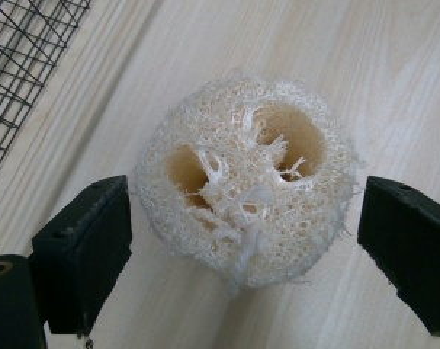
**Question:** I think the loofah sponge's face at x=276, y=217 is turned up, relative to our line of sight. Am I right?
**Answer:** Yes.

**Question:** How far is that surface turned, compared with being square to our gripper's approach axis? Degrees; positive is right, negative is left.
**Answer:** -3

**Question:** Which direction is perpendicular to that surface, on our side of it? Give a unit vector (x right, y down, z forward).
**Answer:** [-0.04, -0.42, -0.91]

